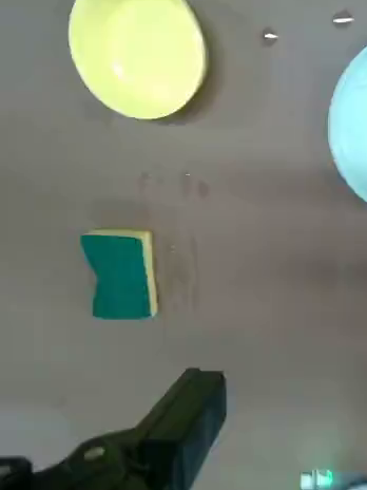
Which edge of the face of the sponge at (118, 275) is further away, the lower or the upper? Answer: The lower edge
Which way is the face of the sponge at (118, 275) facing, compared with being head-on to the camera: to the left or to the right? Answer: To the left
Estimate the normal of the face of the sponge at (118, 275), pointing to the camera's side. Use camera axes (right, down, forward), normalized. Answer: [-0.33, 0.35, -0.88]
